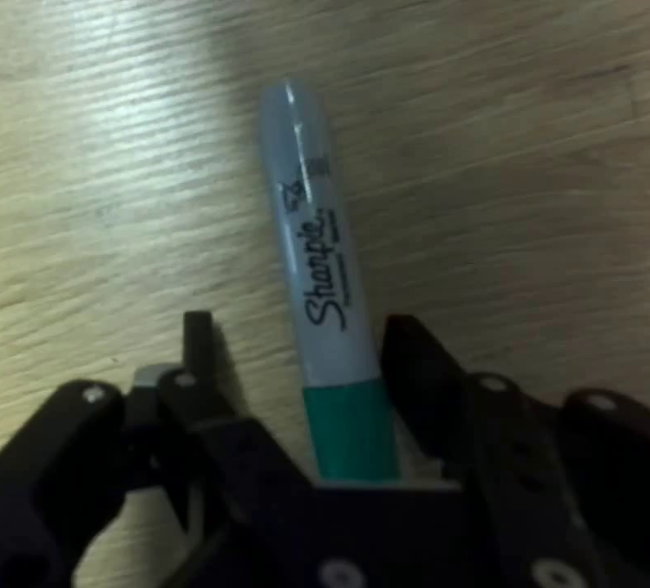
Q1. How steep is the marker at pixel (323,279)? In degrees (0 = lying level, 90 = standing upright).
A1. 5 deg.

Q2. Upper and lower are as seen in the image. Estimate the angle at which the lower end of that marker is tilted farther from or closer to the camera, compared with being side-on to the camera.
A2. Closer by 7 deg.

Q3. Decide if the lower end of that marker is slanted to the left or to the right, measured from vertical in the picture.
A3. Right.

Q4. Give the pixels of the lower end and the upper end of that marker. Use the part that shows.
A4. (362,482) and (285,80)

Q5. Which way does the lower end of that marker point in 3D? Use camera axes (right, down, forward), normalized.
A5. x=0.18, y=0.98, z=-0.09

